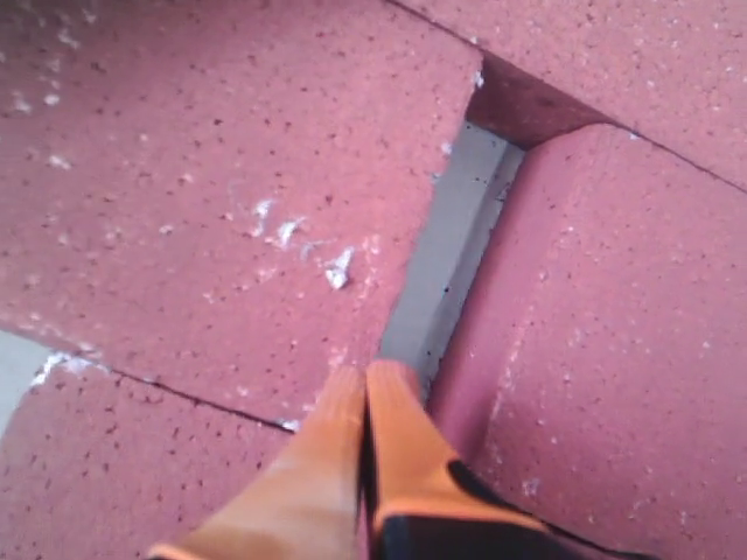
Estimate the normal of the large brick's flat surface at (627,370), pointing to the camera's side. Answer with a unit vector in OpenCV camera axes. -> x=0.21, y=0.02, z=-0.98
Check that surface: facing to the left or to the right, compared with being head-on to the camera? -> Right
